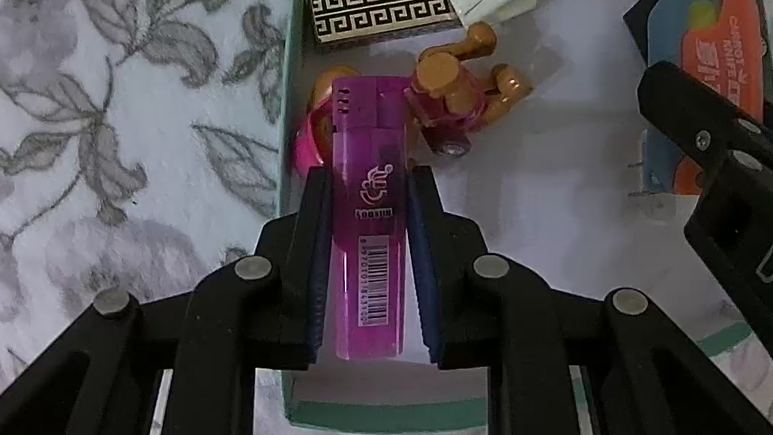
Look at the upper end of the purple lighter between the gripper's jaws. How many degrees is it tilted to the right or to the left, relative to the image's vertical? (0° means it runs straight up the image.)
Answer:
0 degrees
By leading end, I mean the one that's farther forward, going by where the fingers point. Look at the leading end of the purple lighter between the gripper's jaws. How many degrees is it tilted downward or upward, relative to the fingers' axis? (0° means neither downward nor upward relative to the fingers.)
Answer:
65 degrees up
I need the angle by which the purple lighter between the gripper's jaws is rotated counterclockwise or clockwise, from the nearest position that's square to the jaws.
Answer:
0 degrees
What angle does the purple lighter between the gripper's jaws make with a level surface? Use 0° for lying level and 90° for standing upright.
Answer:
1 degree
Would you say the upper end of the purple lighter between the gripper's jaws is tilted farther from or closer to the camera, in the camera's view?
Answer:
closer
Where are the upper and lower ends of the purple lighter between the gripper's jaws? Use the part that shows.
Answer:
(369, 75) and (369, 359)
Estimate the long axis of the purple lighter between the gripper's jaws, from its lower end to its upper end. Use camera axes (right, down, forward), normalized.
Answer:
[0.00, -0.99, -0.16]
